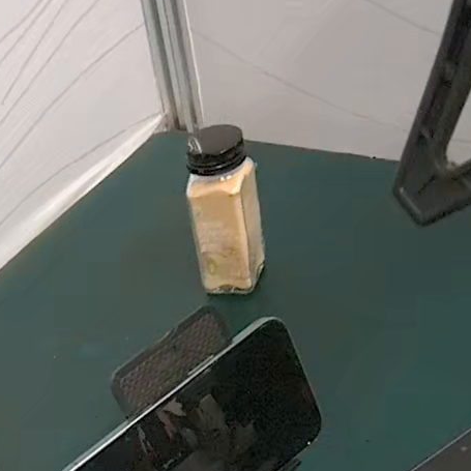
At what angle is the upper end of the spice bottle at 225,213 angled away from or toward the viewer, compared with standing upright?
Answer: 2 degrees away
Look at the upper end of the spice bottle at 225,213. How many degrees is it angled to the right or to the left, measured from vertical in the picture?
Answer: 7 degrees left
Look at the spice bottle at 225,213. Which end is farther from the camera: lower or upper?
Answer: Lower
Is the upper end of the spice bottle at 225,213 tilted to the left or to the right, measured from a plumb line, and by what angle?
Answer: 2 degrees right
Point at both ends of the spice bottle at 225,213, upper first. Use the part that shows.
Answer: 214,124 and 235,296
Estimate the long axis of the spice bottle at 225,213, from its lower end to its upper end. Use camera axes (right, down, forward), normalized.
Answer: x=-0.13, y=-0.86, z=-0.48
